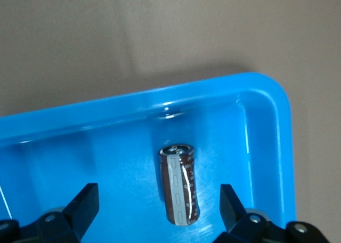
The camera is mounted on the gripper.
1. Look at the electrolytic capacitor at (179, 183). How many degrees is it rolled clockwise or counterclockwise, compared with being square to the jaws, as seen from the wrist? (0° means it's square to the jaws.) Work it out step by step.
Ends: lower (182, 226); upper (176, 144)
Axis, upper to lower (right, down, forward): [0.07, 0.98, 0.18]
Fingers: [0.01, -0.11, 0.99]
Result: counterclockwise by 3 deg
